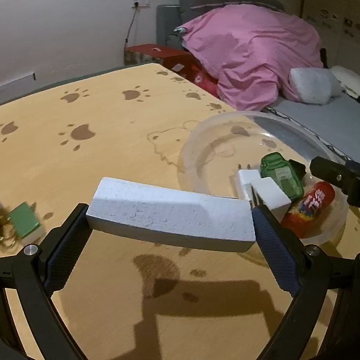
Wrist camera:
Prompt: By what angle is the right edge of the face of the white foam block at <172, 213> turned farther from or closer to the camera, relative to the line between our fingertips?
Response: 4 degrees farther

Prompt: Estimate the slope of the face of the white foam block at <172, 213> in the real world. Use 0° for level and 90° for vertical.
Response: 4 degrees

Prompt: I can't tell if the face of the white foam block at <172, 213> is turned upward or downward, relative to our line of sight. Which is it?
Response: up

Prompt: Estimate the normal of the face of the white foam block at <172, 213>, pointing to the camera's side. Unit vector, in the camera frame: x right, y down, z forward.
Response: x=0.12, y=-0.61, z=-0.79

